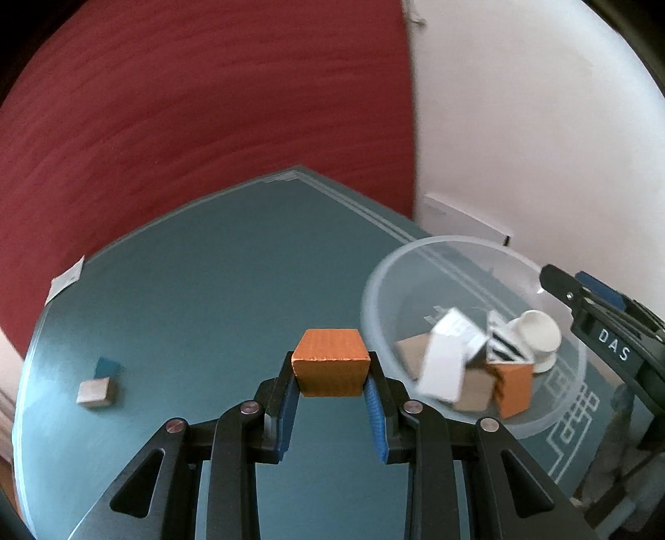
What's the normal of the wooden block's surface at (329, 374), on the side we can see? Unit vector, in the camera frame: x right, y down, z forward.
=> x=0.00, y=0.39, z=-0.92
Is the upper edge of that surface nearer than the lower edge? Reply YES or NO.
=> YES
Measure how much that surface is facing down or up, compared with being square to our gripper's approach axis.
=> 12 degrees down
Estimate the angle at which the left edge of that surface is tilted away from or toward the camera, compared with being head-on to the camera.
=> 1 degree away
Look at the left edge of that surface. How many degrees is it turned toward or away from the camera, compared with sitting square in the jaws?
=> 0 degrees
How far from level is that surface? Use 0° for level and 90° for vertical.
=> 74 degrees
